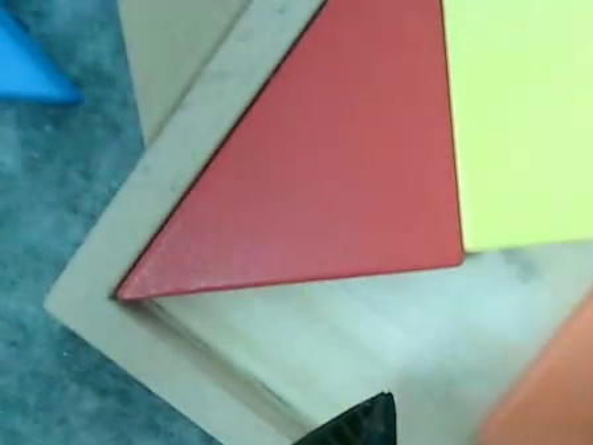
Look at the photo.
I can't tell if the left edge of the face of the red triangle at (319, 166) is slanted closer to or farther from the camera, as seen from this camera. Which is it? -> farther
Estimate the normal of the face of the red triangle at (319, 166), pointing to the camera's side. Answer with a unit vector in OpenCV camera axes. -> (-0.24, 0.00, -0.97)
